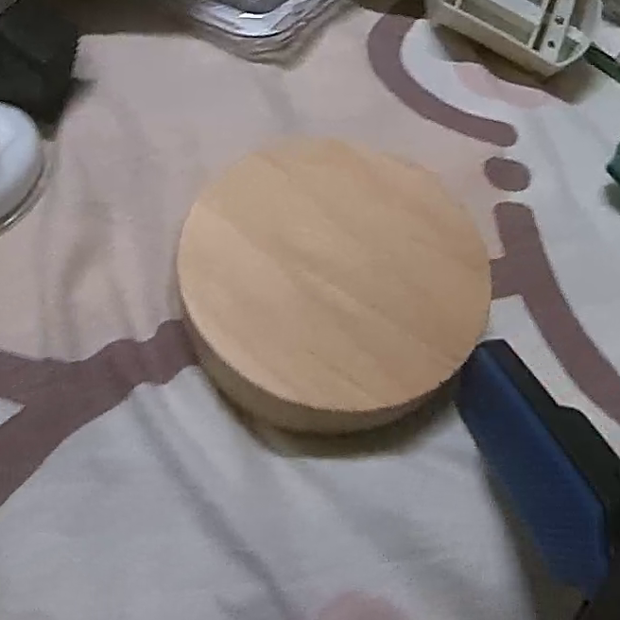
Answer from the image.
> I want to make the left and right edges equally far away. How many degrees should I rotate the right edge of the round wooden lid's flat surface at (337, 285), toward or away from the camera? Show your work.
Normal (right, down, forward): (0.12, -0.43, -0.89)
Result: Turn it toward the camera by 10 deg.
